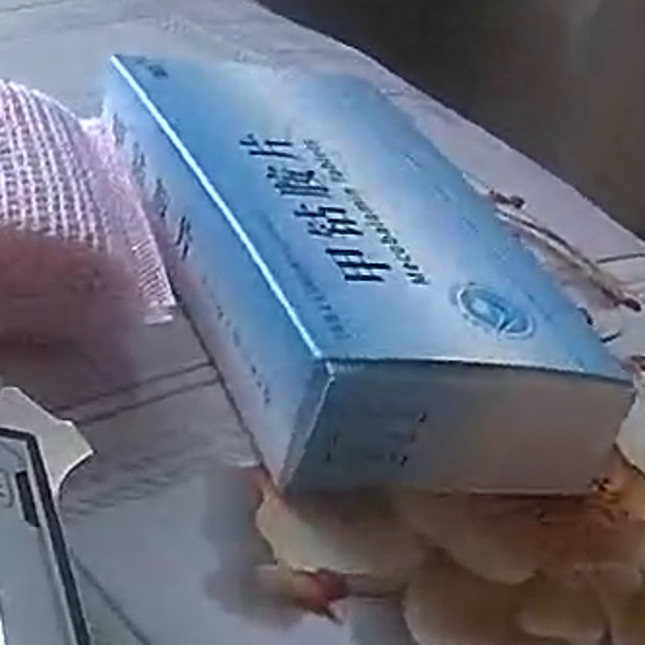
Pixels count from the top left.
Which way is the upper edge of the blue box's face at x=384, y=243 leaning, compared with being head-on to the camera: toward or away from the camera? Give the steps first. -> Normal (right, down, forward): (0.25, -0.81, -0.53)
Result: away
